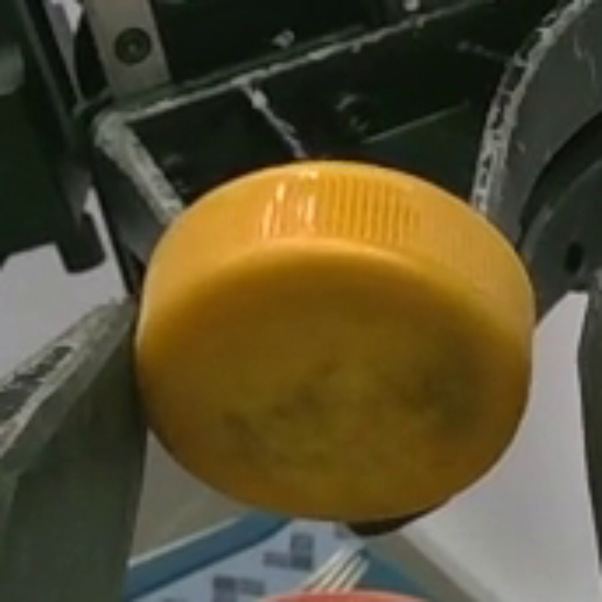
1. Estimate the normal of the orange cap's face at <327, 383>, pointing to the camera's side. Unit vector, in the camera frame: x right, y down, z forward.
(-0.13, 0.60, -0.79)
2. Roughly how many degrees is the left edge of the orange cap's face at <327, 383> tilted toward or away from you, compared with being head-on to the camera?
away by 9 deg
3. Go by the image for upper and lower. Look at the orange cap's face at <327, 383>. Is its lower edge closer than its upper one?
nope
